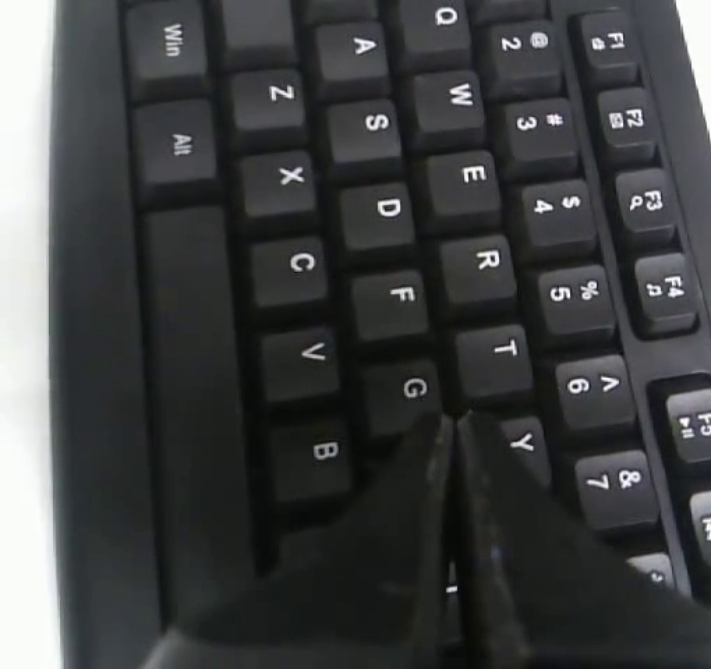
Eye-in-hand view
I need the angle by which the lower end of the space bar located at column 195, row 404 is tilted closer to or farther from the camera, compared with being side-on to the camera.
7° closer.
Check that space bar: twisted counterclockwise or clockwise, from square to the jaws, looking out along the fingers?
CCW.
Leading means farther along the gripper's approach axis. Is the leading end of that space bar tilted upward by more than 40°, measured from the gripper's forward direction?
Yes.
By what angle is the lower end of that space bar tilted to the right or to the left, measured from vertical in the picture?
5° right.
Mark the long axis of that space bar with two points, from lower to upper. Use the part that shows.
column 213, row 612 and column 177, row 208
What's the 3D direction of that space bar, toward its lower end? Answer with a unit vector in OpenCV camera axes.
[0.14, 0.97, -0.18]
